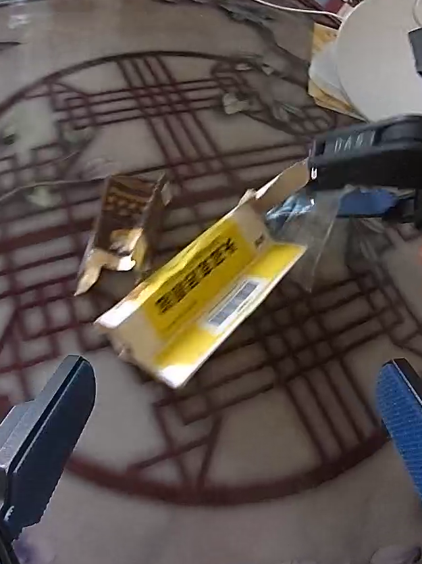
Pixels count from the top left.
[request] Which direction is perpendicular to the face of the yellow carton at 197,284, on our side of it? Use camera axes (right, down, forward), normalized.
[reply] [0.52, -0.06, -0.86]
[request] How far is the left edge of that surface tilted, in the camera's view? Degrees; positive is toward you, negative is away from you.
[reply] 29
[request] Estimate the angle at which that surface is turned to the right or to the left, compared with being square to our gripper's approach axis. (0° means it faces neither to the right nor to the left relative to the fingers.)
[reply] 36° right
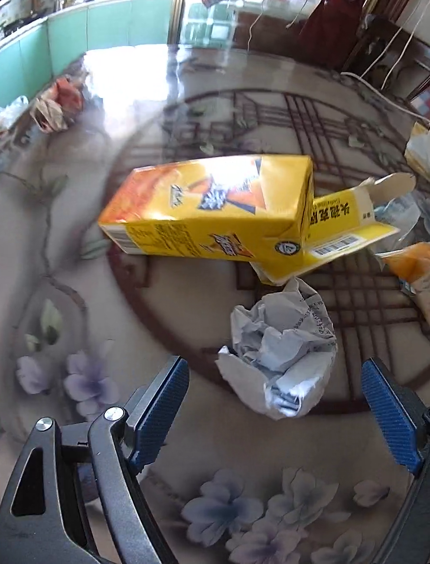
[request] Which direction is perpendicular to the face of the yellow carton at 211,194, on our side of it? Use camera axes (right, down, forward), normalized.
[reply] [-0.36, -0.47, -0.81]
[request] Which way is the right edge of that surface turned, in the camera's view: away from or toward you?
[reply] toward
